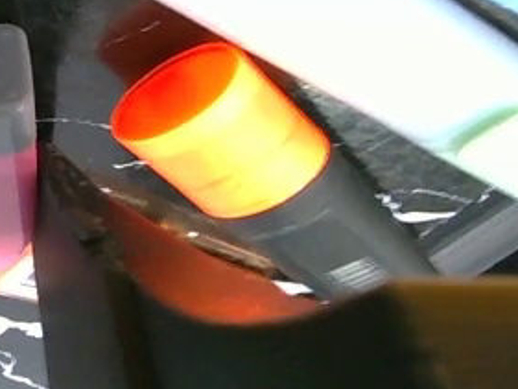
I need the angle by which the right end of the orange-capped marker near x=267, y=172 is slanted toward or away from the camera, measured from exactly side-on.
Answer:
55 degrees away
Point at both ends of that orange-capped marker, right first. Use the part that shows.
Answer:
x=401, y=300 and x=153, y=64
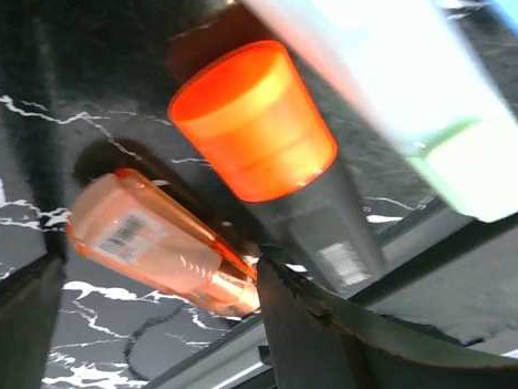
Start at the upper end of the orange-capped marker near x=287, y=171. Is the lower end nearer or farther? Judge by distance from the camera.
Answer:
Farther
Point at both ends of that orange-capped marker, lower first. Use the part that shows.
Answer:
x=362, y=287 and x=215, y=60
